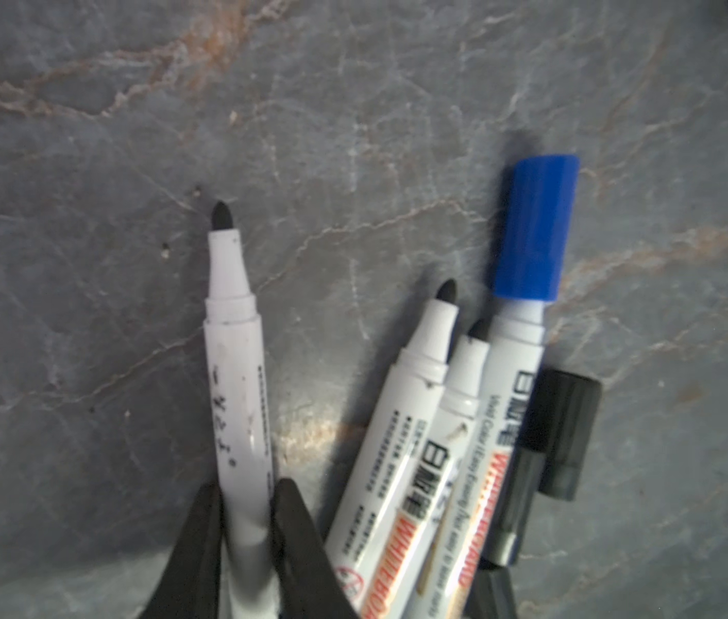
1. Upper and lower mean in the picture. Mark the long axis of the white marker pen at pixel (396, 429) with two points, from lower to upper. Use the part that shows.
(333, 591) and (454, 280)
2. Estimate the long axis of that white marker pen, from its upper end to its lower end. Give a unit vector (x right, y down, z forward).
x=-0.35, y=0.94, z=-0.03
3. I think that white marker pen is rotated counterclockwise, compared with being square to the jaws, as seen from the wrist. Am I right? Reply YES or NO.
NO
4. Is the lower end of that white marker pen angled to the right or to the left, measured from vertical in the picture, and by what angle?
Left by 21 degrees
